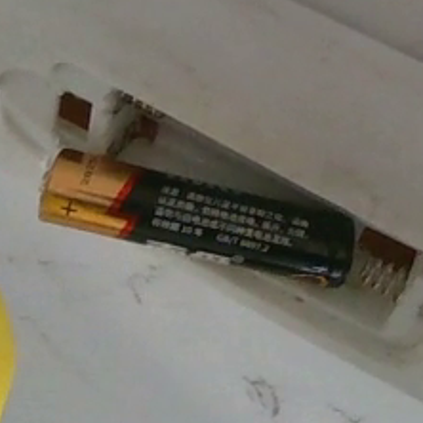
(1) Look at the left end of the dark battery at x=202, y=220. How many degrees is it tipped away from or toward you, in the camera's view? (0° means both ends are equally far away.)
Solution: 0 deg
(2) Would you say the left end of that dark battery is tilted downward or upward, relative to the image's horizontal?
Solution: upward
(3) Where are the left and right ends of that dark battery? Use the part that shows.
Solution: x=45, y=180 and x=353, y=257
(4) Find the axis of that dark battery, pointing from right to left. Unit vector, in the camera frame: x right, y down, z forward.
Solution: [-0.97, -0.26, -0.01]
